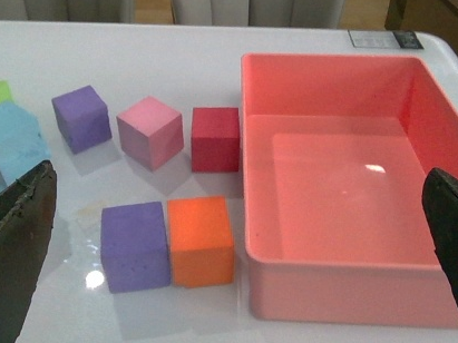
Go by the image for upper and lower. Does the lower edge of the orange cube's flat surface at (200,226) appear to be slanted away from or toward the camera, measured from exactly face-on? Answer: toward
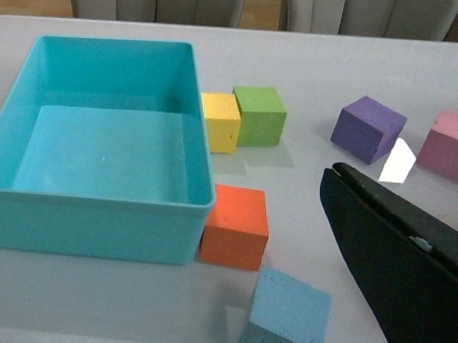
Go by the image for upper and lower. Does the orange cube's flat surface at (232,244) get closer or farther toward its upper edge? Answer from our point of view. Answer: closer
